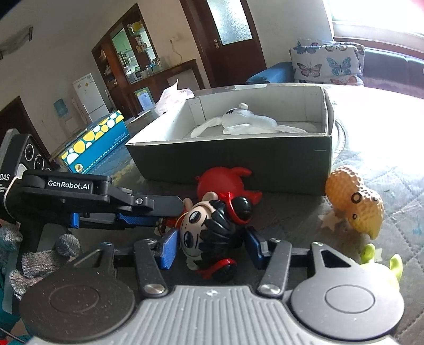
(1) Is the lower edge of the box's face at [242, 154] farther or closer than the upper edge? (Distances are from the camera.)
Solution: farther
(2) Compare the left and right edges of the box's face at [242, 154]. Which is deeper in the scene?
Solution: left
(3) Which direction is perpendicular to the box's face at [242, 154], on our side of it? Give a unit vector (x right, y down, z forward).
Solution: (-0.41, 0.63, -0.66)
